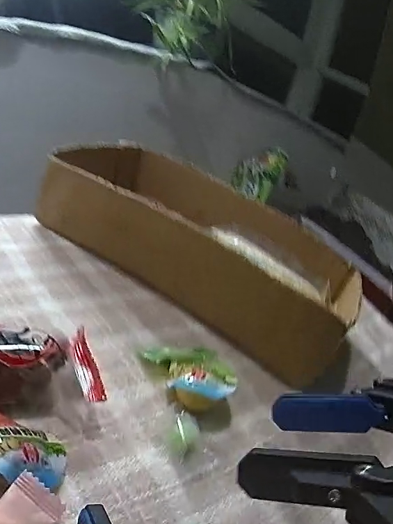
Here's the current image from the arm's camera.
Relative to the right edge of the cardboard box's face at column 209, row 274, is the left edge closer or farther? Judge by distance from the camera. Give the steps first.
Normal (right, down, forward): x=-0.42, y=0.38, z=-0.82
Result: Farther.
